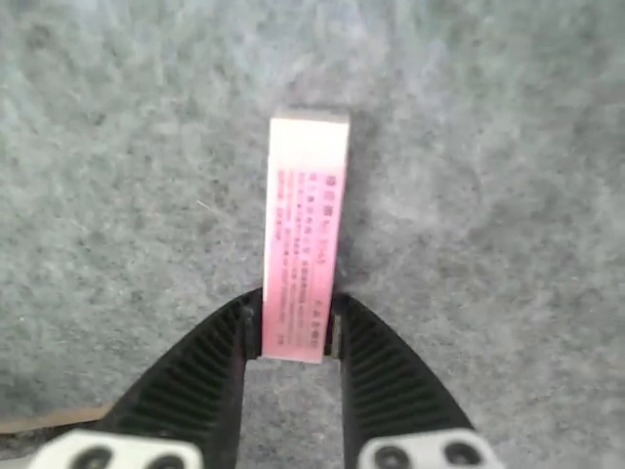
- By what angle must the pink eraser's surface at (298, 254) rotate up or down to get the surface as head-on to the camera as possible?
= Turn it 34 degrees up
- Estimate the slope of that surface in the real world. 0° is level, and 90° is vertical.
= 7 degrees
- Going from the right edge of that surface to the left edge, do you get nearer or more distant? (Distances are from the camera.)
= More distant
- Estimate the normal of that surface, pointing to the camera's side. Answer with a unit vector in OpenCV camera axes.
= x=-0.13, y=0.51, z=-0.85
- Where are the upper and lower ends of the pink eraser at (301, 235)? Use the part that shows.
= (310, 110) and (292, 361)
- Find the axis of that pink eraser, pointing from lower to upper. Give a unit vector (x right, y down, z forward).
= x=0.08, y=-0.85, z=-0.52
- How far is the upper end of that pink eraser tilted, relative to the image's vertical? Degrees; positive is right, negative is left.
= 4
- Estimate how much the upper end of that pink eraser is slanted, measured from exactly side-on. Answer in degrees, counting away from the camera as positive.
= -34
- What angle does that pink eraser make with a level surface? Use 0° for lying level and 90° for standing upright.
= 6 degrees
